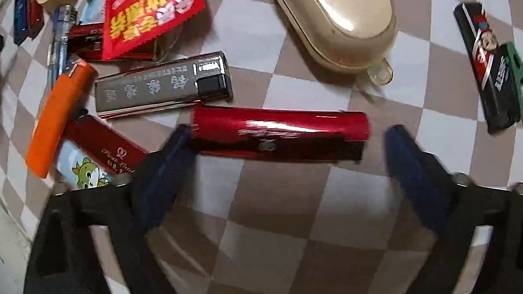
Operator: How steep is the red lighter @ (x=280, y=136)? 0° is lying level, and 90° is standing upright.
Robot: 1 degree
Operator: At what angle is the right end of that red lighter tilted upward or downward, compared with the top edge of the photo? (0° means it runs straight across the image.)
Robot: 4 degrees downward
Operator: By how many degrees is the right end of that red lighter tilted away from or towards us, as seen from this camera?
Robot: 1 degree towards us
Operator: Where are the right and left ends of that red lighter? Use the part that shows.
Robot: (x=369, y=139) and (x=191, y=126)
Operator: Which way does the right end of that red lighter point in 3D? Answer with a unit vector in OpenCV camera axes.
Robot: x=0.99, y=0.08, z=-0.09
